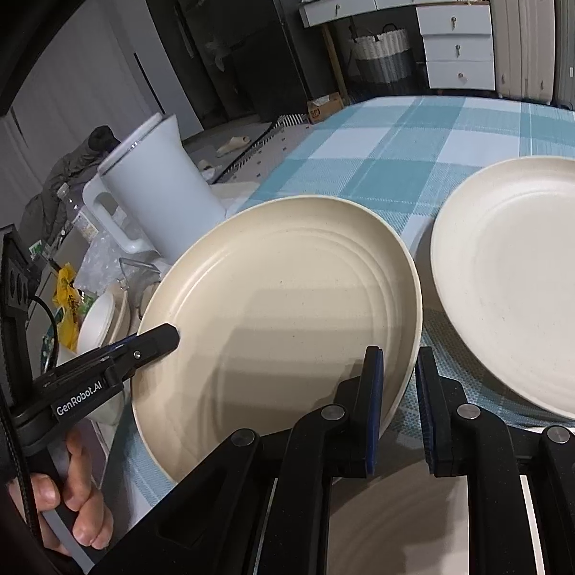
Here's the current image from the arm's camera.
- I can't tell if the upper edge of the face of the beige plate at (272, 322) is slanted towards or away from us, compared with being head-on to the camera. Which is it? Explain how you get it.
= Normal (right, down, forward): (-0.43, -0.57, -0.70)
Result: Away.
